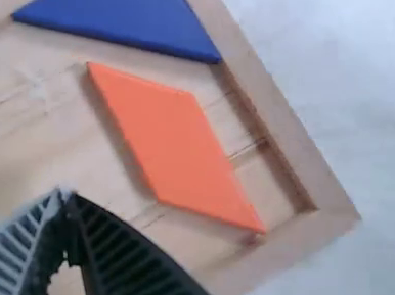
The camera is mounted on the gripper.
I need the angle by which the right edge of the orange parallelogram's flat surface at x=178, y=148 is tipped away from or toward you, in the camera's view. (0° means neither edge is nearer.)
8° away
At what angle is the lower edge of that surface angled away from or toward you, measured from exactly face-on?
2° away
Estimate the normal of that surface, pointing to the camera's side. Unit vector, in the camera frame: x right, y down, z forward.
[0.17, 0.03, -0.98]
